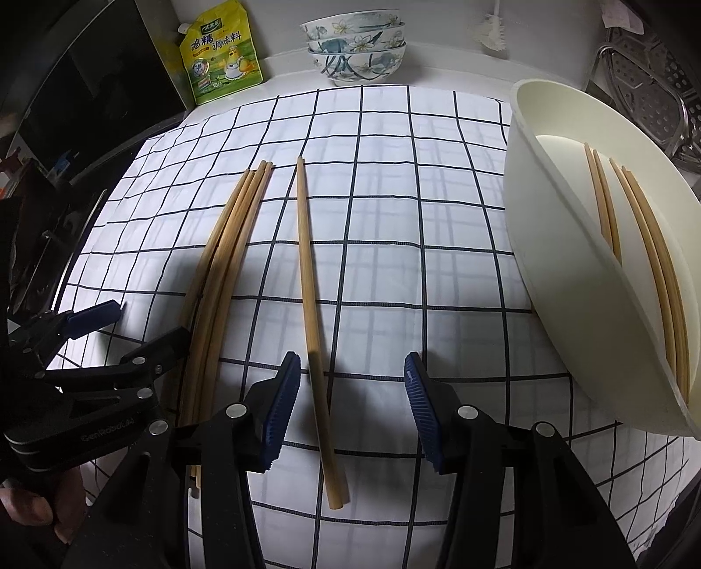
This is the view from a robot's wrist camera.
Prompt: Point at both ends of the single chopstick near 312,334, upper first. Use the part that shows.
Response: 301,155 and 337,509

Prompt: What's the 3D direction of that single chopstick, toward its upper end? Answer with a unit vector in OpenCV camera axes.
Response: [-0.14, -0.89, 0.44]

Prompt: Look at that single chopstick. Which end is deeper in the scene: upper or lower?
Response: Upper

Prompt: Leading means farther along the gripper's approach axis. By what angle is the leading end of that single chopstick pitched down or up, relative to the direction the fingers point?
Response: Up by 52°

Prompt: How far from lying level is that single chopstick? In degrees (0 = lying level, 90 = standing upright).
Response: 0°

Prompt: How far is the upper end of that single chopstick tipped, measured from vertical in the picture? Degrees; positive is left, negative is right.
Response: 6

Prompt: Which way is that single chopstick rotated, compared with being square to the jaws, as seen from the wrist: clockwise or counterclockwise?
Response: Counterclockwise

